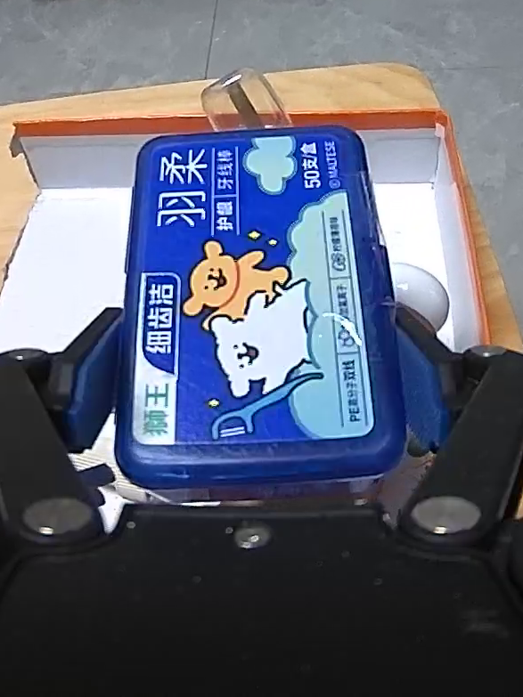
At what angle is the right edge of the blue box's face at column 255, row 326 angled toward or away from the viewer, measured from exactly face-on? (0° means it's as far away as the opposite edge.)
toward the viewer by 4 deg
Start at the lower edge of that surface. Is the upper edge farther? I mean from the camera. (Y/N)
Y
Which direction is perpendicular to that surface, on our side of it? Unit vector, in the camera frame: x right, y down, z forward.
(-0.05, -0.39, -0.92)
